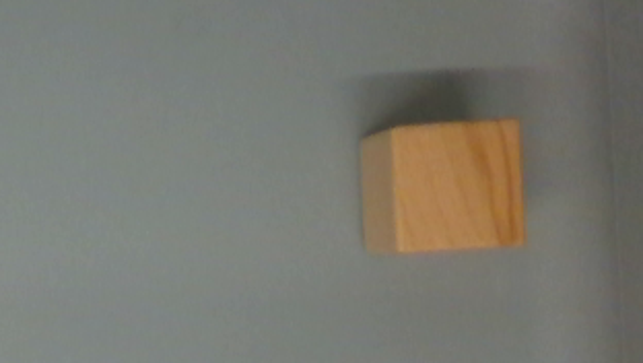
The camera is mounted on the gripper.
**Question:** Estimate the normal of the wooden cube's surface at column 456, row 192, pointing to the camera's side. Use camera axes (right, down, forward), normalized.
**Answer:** x=0.23, y=-0.03, z=-0.97

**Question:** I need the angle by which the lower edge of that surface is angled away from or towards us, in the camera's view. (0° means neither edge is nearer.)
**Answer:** 1° towards

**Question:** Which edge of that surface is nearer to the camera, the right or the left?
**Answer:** left

